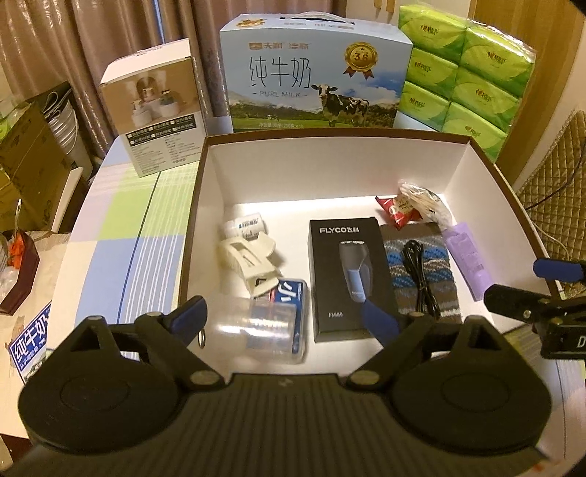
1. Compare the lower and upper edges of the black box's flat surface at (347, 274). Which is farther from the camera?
upper
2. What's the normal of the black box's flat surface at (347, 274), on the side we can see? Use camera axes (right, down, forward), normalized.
(0.02, -0.55, -0.83)
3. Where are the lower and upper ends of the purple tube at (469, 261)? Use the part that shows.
(486, 297) and (450, 226)
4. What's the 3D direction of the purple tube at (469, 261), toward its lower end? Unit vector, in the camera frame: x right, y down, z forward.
(0.12, 0.77, -0.63)
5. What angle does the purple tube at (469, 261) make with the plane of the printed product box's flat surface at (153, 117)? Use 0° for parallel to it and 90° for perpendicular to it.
77°
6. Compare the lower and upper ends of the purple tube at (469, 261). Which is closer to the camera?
lower
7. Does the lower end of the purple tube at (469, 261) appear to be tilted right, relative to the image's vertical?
yes
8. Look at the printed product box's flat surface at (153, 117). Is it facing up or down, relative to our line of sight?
down
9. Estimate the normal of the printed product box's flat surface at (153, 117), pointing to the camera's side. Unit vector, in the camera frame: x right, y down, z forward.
(0.32, 0.79, -0.52)
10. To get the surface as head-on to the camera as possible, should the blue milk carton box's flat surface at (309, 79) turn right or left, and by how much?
turn it right by 3°
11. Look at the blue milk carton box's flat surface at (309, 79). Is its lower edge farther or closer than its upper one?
farther
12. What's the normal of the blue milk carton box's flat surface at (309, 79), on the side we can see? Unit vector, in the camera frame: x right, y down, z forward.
(-0.10, 0.82, -0.56)
